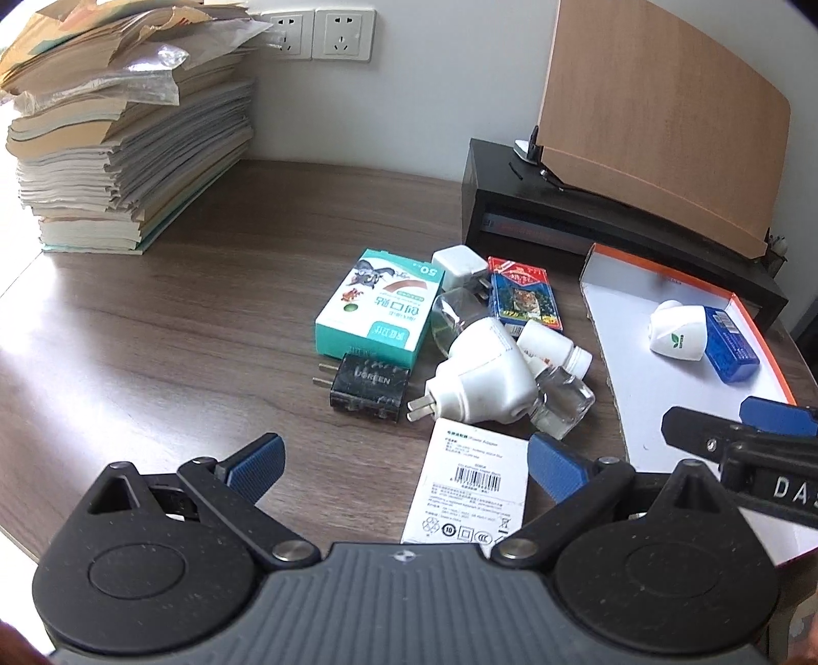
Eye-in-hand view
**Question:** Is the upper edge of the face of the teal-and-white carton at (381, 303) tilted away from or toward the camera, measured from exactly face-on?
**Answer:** away

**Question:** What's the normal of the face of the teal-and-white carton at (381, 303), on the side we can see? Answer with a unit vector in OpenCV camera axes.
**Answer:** x=0.12, y=-0.70, z=-0.70

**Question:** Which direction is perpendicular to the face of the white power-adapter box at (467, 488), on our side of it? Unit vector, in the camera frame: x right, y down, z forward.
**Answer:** x=0.11, y=-0.71, z=-0.70

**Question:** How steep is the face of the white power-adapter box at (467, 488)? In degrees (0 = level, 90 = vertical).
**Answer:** 1°

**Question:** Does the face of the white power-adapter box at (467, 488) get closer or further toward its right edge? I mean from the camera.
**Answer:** further

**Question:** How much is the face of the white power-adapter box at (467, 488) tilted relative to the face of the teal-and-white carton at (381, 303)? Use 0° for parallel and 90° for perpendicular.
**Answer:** 1°

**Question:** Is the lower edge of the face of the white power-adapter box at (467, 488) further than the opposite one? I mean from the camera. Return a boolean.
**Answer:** false

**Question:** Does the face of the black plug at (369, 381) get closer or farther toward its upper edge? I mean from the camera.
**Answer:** farther

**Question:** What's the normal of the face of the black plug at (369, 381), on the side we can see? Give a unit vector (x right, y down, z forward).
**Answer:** x=0.14, y=-0.70, z=-0.70

